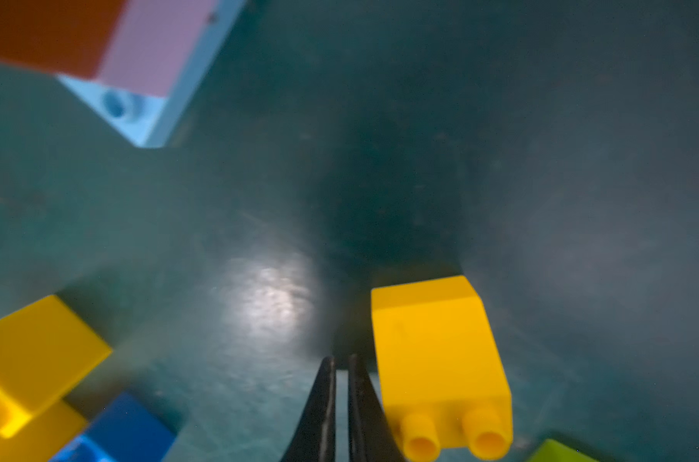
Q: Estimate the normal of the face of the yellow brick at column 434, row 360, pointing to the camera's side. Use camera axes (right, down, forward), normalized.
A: [-0.15, -0.56, -0.82]
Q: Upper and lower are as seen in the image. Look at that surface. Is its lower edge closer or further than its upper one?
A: Closer
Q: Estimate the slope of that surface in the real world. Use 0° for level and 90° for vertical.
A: 51°
